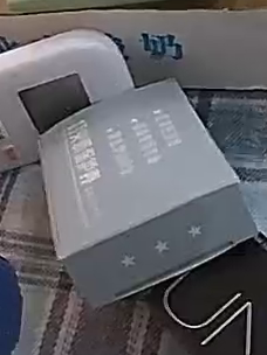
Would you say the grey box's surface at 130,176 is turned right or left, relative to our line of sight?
left
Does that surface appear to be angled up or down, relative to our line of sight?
up
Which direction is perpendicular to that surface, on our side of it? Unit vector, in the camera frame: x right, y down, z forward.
x=-0.36, y=-0.75, z=-0.55
